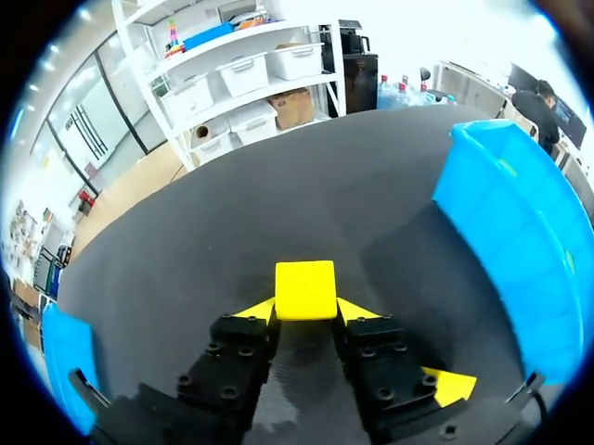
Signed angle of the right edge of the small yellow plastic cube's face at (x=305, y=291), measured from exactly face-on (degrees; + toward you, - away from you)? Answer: 5
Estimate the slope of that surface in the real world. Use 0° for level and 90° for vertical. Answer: 10°
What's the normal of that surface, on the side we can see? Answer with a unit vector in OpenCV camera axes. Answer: [-0.12, -0.41, -0.90]
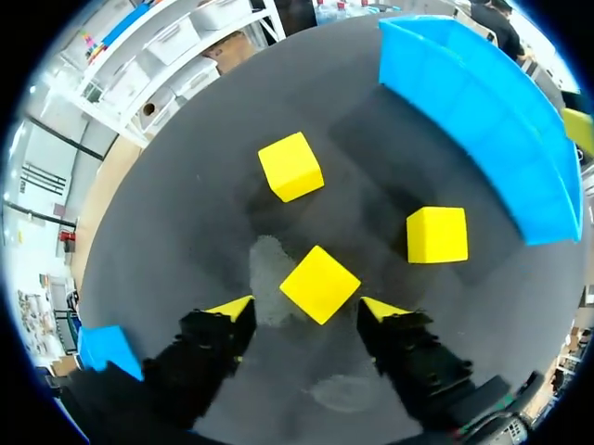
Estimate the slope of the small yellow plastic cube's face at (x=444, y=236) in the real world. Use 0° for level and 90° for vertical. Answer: 1°
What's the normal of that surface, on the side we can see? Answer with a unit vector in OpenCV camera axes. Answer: [-0.21, -0.18, -0.96]
